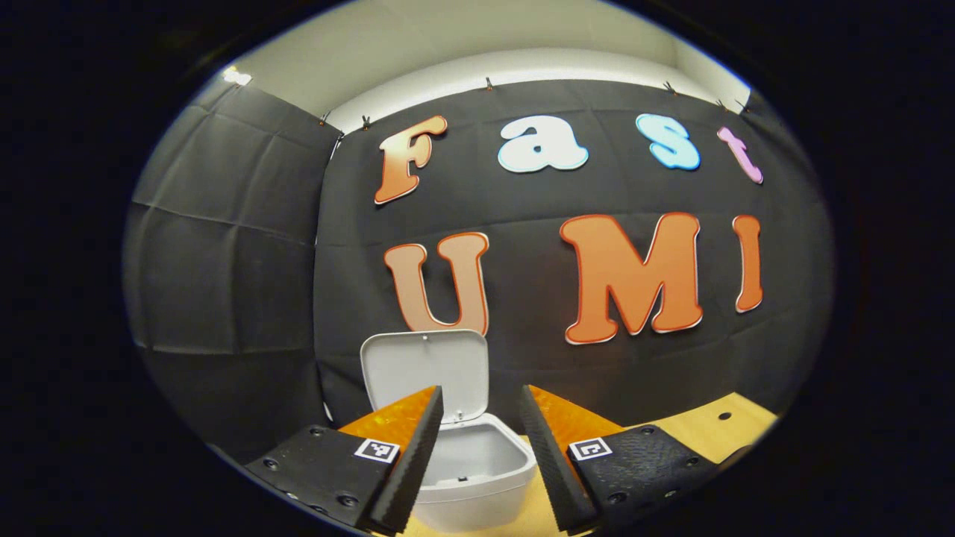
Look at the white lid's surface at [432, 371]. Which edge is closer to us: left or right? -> Left.
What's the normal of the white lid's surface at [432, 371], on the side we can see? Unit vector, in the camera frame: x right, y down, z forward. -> (0.36, -0.03, -0.93)
